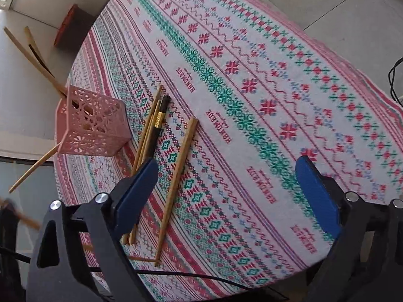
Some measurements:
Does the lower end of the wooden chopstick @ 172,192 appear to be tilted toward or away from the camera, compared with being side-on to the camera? away from the camera
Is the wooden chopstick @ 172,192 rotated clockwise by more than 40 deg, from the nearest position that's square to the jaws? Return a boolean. false
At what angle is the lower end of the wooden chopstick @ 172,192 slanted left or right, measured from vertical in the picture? left by 15 deg
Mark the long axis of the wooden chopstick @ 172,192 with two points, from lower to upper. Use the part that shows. 155,265 and 194,117
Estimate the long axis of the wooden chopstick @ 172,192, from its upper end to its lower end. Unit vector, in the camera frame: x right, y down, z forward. x=-0.29, y=0.93, z=0.24
